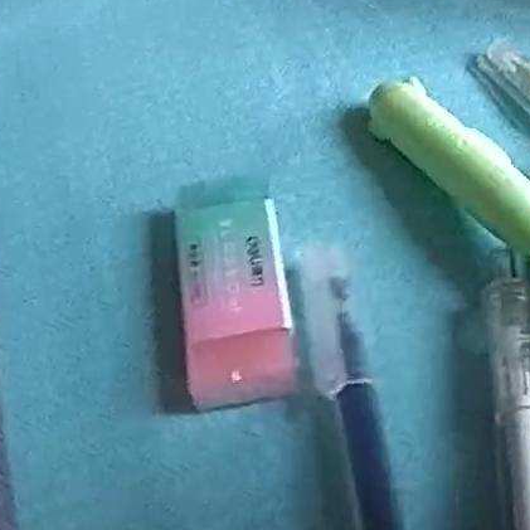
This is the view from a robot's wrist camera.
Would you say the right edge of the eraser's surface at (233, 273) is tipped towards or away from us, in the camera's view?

towards us

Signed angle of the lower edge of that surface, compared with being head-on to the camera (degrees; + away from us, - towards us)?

-37

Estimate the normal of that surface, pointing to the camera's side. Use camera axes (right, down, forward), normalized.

[-0.14, -0.60, -0.79]

